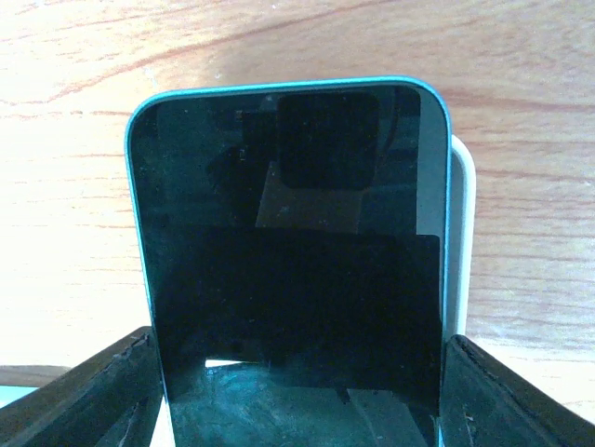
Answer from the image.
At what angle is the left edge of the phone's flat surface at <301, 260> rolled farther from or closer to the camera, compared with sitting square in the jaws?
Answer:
Farther by 2°
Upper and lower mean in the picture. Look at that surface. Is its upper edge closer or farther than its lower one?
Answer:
Closer
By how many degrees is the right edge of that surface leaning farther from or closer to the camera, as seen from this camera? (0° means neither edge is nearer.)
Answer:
Closer by 3°
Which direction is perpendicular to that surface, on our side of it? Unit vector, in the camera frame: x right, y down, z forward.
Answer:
[-0.06, 0.19, -0.98]
